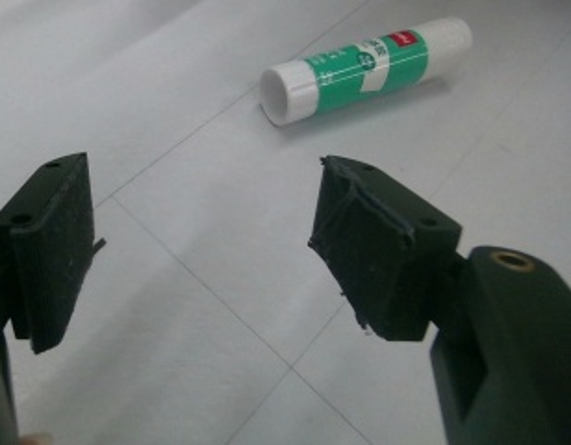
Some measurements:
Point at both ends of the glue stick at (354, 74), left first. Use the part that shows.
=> (261, 103) and (471, 38)
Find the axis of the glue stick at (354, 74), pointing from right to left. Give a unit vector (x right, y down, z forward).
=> [-0.85, 0.33, -0.41]
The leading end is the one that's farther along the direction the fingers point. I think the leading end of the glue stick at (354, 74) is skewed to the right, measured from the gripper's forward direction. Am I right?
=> Yes.
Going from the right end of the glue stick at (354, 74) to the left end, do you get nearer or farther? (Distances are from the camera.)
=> Nearer.
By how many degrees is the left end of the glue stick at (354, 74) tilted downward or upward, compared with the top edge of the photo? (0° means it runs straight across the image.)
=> Down by 17 degrees.
